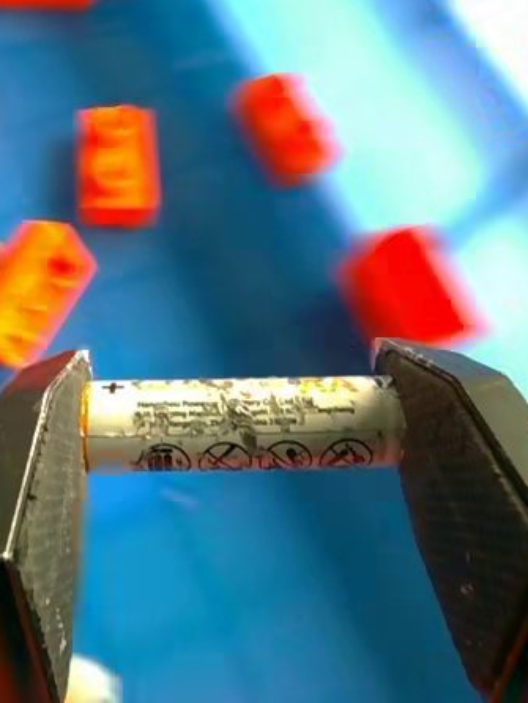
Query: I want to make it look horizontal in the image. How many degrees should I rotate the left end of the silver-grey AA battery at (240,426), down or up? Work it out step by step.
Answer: Ends: left (84,433); right (404,418)
Result: Turn it 3° up
